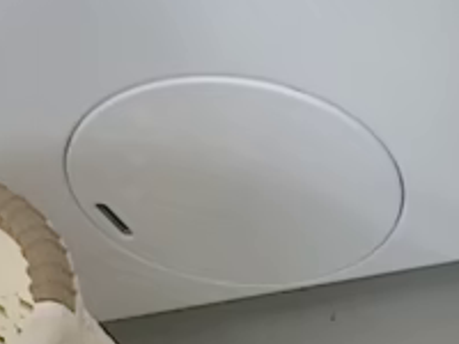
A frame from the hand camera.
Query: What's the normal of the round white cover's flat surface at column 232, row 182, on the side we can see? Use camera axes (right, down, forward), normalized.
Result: [-0.09, 0.78, -0.61]
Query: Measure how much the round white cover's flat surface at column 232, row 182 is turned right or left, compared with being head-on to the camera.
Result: 8 degrees left
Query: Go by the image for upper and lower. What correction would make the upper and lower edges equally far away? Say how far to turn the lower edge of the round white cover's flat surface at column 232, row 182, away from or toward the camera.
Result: turn it 53 degrees toward the camera
